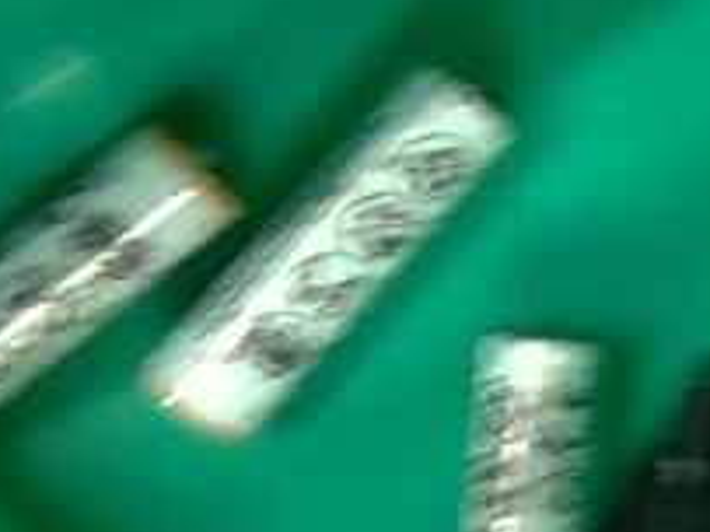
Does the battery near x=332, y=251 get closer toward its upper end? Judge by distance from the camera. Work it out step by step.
Ends: upper x=474, y=89; lower x=184, y=422
Axis, lower to upper (right, down, forward): [0.63, -0.76, -0.15]
Result: yes

